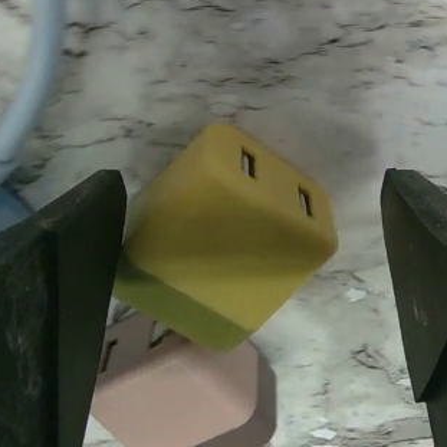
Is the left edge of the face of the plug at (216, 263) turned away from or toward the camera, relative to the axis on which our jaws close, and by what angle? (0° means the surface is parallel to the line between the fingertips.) toward by 3 degrees
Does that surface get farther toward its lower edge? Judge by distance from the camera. yes
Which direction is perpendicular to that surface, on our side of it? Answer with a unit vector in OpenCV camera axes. x=-0.02, y=0.60, z=-0.80
